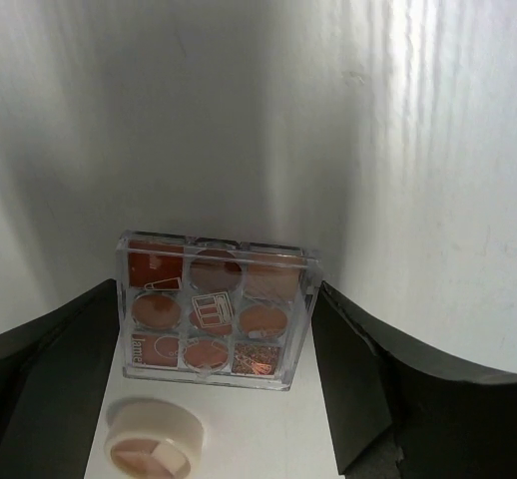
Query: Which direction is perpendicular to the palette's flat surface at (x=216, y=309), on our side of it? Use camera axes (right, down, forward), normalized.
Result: x=0.06, y=0.45, z=-0.89
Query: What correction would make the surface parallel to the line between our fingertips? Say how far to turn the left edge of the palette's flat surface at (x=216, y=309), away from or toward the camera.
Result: 0 deg
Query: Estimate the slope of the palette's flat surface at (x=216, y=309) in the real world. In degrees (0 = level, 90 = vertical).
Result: 8 deg
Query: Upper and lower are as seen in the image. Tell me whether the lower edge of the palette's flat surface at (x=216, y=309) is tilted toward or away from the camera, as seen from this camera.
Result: away from the camera
